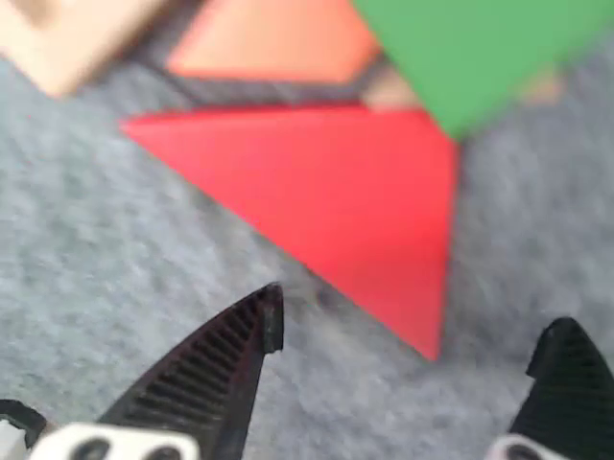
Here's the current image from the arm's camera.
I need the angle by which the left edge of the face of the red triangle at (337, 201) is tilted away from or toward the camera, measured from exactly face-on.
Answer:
2° away
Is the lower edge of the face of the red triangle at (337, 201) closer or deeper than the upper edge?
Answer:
deeper
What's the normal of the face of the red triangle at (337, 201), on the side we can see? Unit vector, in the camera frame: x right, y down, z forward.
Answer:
[-0.10, 0.52, -0.85]
